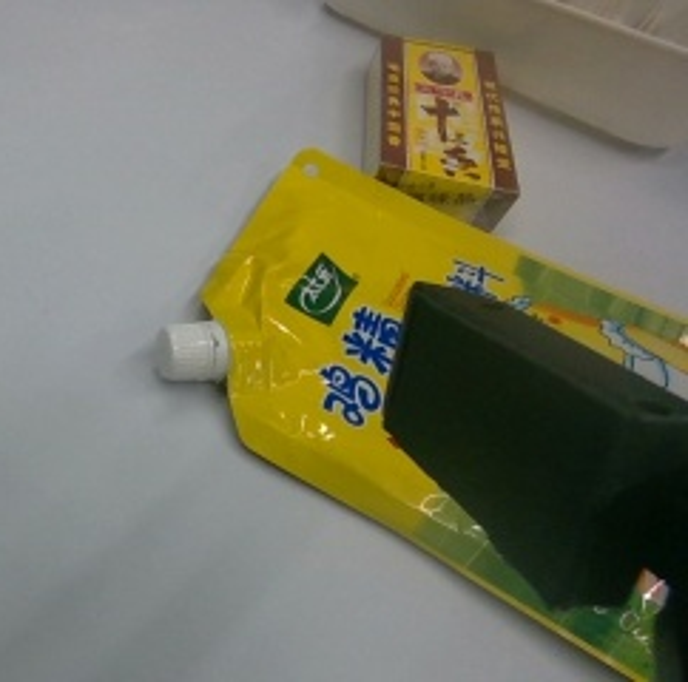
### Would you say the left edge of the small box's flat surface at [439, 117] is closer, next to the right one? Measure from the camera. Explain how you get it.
Normal (right, down, forward): x=0.34, y=-0.58, z=-0.74
Result: yes

